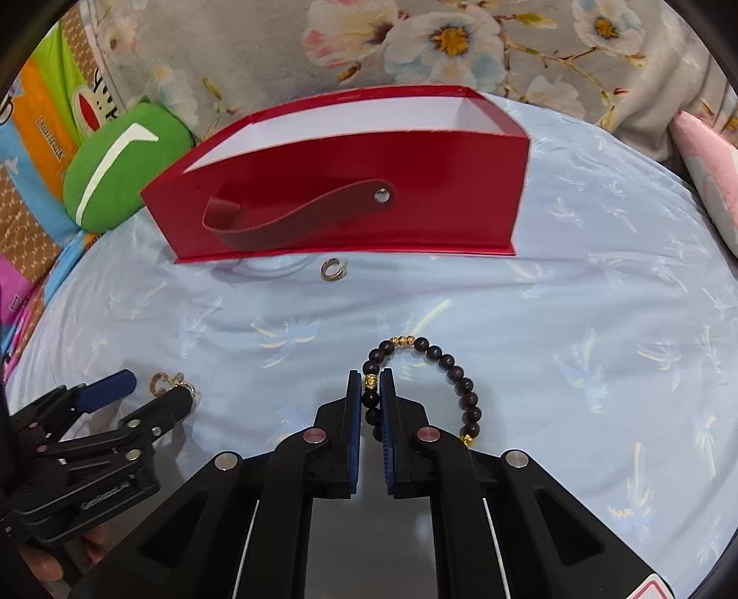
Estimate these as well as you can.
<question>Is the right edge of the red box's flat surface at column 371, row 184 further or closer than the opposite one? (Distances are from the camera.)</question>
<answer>Closer</answer>
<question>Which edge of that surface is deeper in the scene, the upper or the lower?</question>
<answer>Lower</answer>
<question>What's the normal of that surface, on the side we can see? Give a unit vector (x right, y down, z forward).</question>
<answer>[-0.13, 0.77, -0.63]</answer>
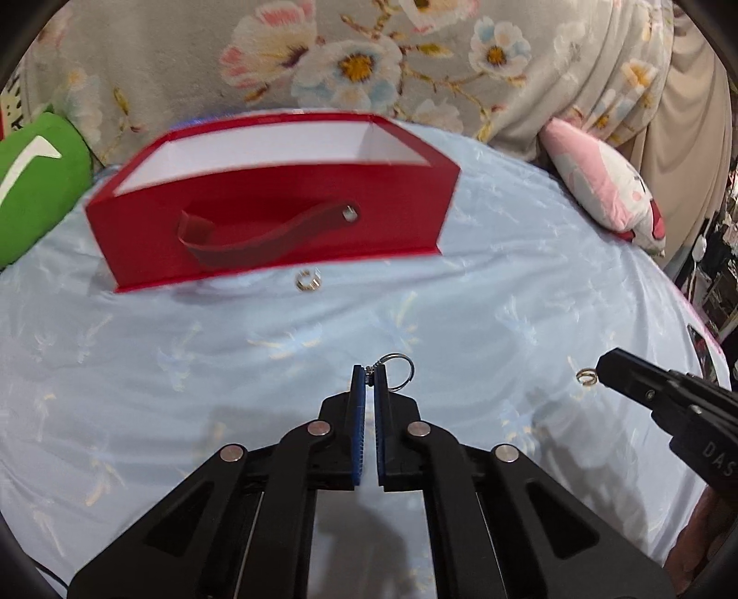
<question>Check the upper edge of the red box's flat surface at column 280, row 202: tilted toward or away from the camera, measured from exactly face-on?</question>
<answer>Toward</answer>
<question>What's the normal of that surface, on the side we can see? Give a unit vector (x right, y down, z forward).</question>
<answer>[0.29, 0.72, -0.63]</answer>
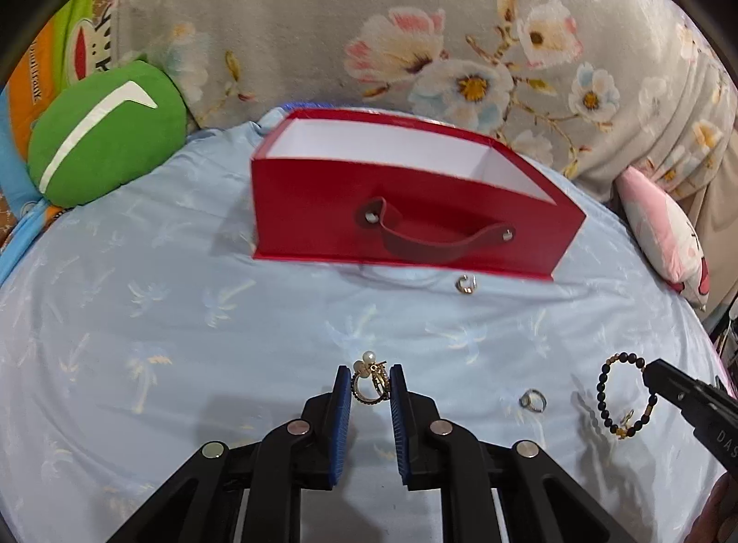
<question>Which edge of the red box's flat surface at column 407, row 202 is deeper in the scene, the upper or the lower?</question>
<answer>Lower</answer>
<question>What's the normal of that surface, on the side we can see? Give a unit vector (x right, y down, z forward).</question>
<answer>[0.08, 0.67, -0.74]</answer>
